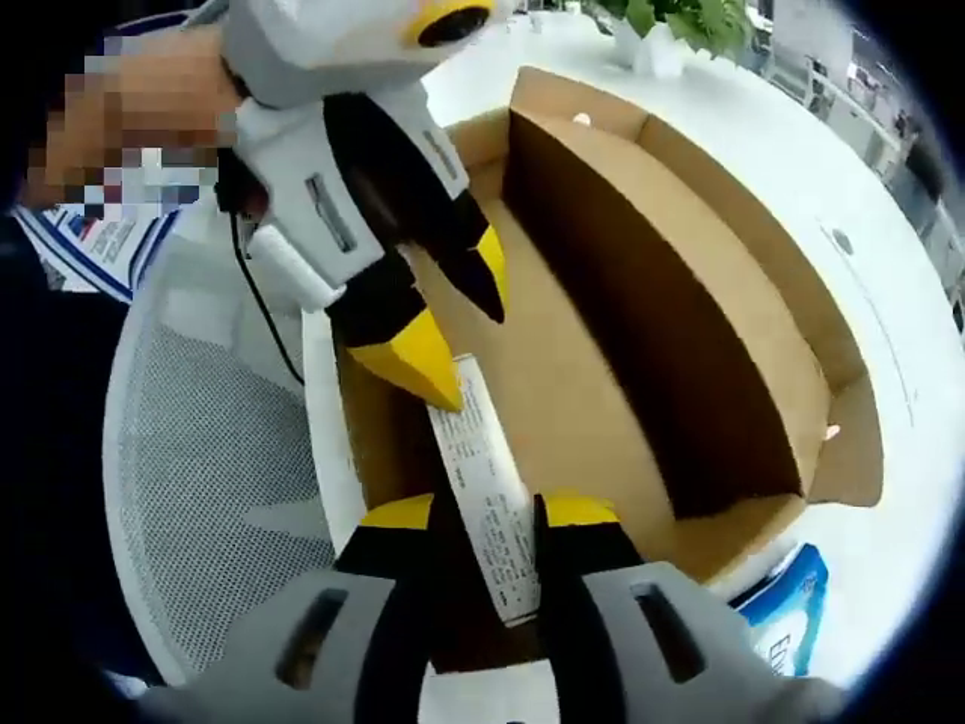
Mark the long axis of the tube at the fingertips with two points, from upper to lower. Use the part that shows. (x=453, y=358) and (x=528, y=623)
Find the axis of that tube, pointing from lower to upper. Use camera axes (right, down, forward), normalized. [-0.25, -0.83, 0.49]
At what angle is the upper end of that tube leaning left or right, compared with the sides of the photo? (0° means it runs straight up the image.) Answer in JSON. {"direction": "left", "degrees": 16}
